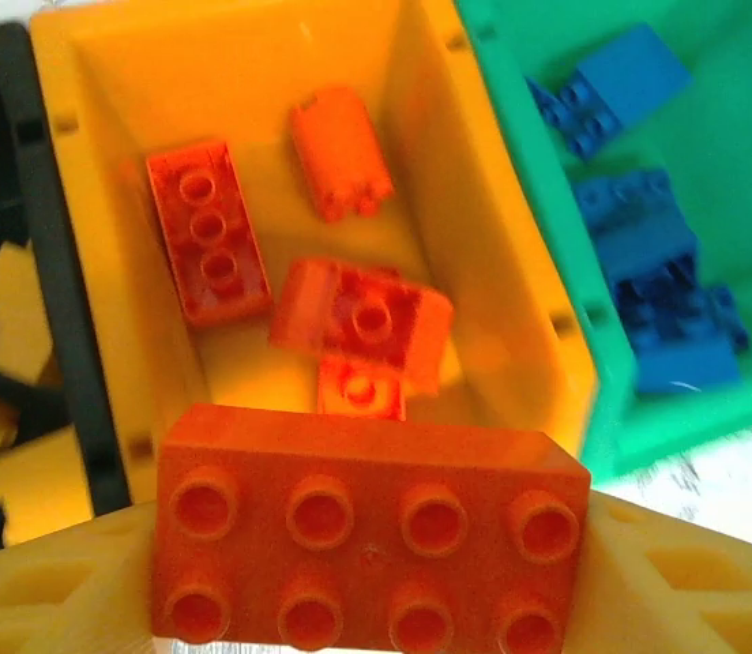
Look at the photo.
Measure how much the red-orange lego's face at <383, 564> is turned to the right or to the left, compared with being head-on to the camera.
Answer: To the right by 5 deg
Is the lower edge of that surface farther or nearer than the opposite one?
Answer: Farther
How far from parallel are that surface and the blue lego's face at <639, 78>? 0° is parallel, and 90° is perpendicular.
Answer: 17 deg
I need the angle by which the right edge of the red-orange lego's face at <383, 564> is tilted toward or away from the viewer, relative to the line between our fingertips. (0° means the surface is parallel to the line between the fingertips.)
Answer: Away from the viewer by 1 deg
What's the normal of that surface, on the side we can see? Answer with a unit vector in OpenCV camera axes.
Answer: x=0.06, y=0.14, z=-0.99
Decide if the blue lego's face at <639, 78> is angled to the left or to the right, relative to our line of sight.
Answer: To the right
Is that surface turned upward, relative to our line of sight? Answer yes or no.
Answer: Yes
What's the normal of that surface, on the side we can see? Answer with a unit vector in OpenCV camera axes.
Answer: x=0.12, y=-0.15, z=-0.98
